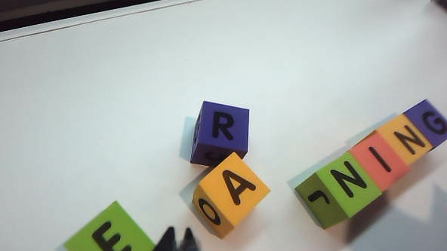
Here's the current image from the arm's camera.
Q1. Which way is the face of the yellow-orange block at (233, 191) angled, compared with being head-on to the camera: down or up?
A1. Up

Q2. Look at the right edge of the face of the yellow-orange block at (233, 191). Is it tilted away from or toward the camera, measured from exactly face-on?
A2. Away

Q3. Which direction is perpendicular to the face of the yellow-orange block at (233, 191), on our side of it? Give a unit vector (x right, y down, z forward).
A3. (0.23, -0.47, -0.85)

